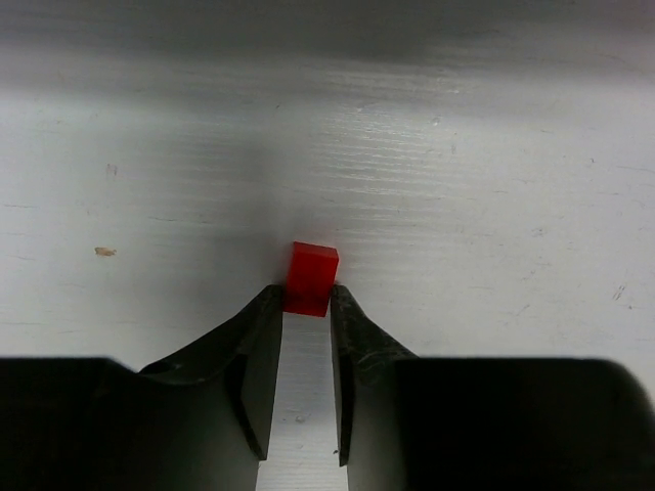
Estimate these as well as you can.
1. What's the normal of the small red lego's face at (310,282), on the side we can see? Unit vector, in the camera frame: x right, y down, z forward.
[0.06, 0.39, -0.92]
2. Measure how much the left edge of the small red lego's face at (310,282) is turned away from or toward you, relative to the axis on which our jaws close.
3 degrees toward
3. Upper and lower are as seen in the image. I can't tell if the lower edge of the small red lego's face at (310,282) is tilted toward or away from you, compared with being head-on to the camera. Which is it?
Away
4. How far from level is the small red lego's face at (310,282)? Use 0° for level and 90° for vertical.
2 degrees
